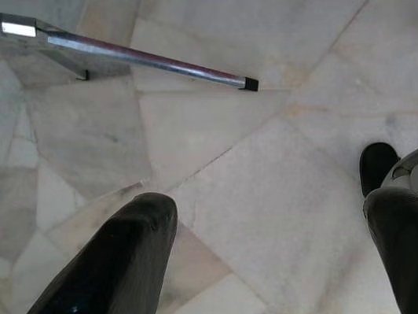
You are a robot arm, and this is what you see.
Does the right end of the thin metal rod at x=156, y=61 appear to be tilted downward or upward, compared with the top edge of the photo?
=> Downward.
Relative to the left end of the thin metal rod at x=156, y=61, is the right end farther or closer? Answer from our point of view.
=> Farther.
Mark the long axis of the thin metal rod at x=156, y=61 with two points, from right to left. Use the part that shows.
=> x=248, y=84 and x=41, y=34
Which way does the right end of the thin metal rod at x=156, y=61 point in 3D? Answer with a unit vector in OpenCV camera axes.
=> (0.80, 0.01, 0.59)
